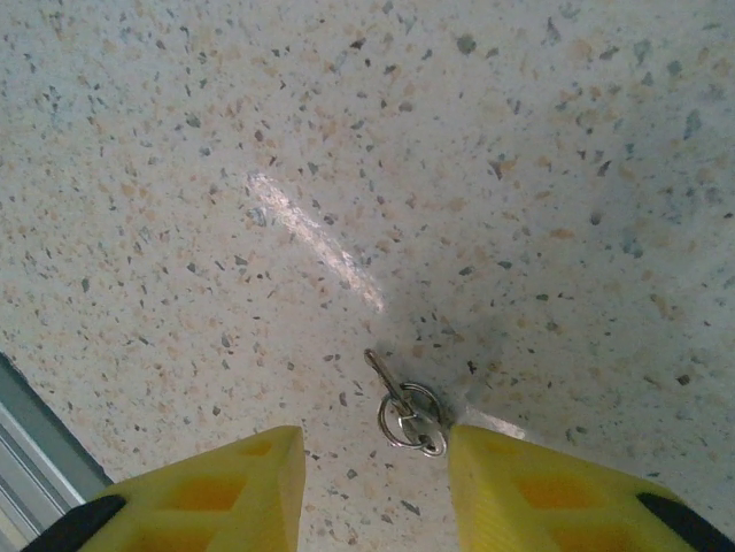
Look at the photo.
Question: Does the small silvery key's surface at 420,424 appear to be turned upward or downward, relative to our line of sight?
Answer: downward

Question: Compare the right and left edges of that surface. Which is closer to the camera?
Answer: the right edge

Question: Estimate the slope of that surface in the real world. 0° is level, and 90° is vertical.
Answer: 2 degrees

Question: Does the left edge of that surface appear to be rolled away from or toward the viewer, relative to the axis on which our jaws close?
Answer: away from the viewer

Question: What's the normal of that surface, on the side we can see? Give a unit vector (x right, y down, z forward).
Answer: [-0.42, 0.25, -0.88]

